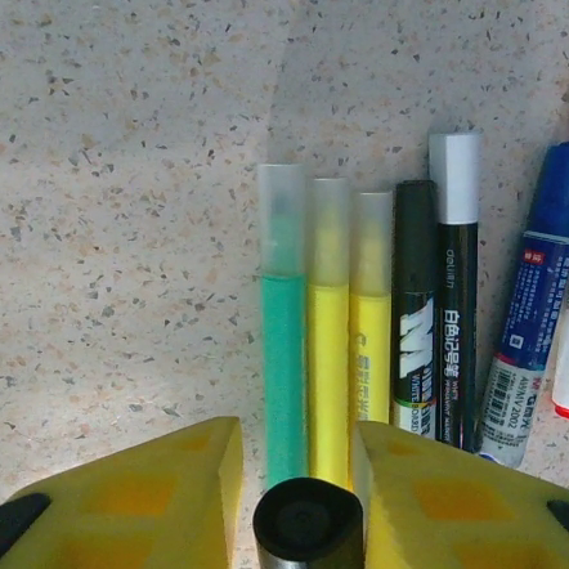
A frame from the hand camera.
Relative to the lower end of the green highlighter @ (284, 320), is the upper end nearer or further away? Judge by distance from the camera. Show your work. Ends: upper (281, 163); lower (286, 486)
Axis, lower to upper (right, down, forward): x=-0.02, y=-0.96, z=-0.27
Result: Nearer.
